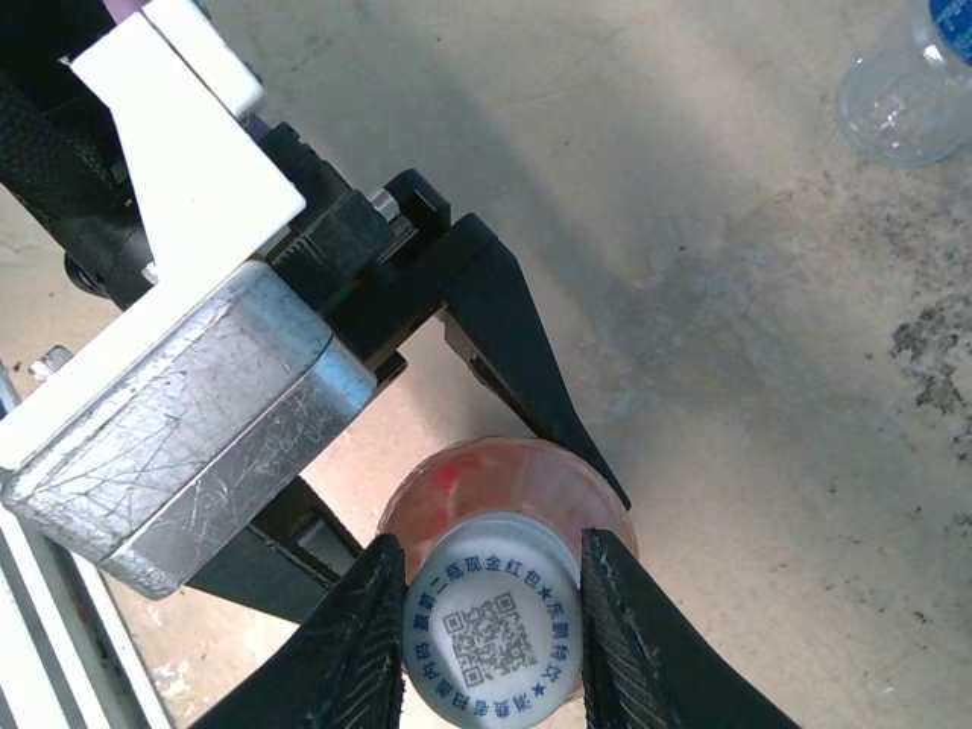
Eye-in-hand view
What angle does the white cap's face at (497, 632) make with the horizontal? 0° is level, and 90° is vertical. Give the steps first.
Normal (right, down, forward): x=-0.08, y=-0.14, z=-0.99
Up: x=-0.09, y=-0.18, z=-0.98
Result: 2°
